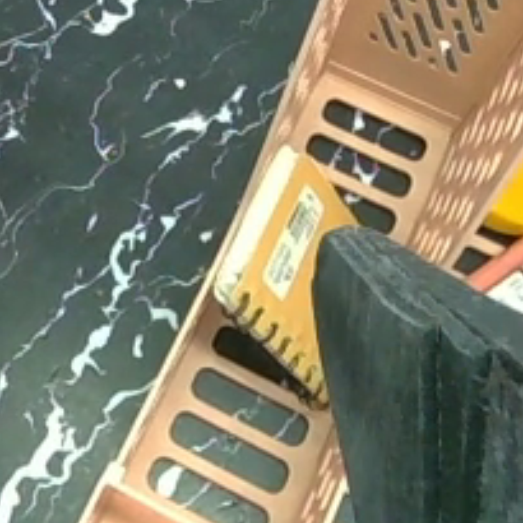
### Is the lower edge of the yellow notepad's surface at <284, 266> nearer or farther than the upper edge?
Farther

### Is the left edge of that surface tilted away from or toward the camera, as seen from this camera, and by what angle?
53 degrees toward the camera

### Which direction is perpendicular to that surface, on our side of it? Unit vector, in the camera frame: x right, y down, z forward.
(0.78, 0.10, -0.62)

